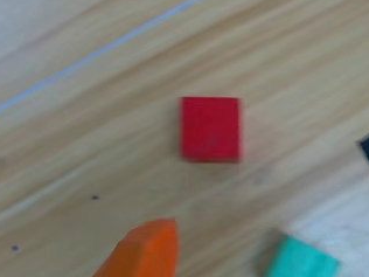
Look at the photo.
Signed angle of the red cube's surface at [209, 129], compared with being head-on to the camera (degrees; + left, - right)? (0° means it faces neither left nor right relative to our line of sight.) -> 6
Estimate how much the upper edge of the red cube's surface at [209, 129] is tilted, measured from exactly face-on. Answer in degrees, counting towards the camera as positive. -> -8
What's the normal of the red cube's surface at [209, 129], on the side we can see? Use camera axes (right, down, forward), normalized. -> x=-0.15, y=-0.12, z=-0.98
